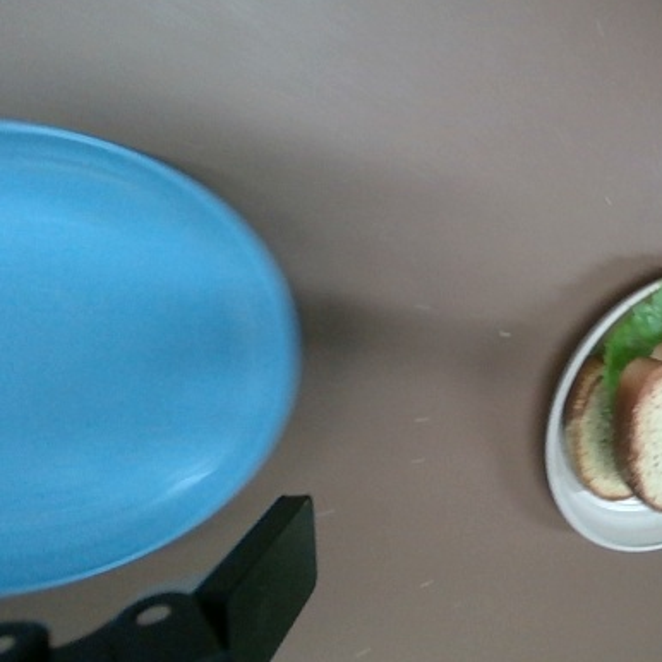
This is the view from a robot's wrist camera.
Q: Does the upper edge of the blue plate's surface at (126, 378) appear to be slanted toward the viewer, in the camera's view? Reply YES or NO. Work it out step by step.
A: Normal (right, down, forward): [0.11, 0.34, -0.93]
Result: YES
